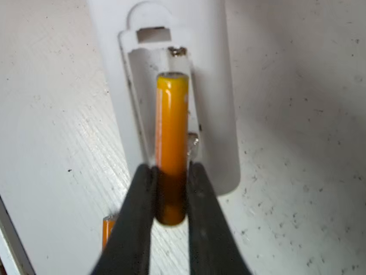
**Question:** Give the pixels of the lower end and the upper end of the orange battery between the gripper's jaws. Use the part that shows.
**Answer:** (170, 225) and (172, 72)

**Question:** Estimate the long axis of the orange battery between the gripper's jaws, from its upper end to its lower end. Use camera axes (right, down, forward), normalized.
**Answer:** [-0.02, 0.89, 0.45]

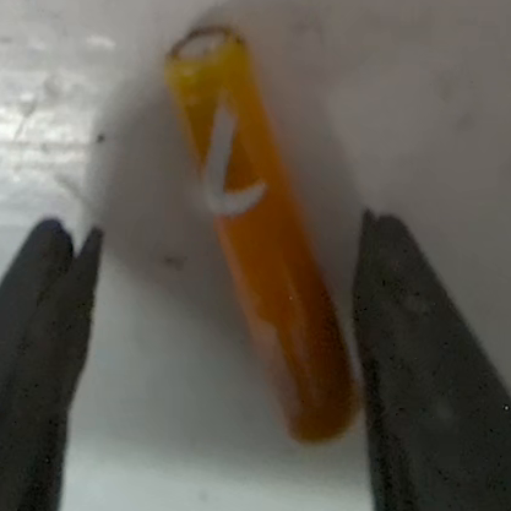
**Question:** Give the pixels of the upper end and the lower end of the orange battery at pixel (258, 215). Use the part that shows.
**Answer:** (196, 30) and (332, 437)

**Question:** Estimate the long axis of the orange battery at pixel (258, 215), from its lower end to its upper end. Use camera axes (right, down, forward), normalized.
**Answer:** [-0.33, -0.83, -0.45]

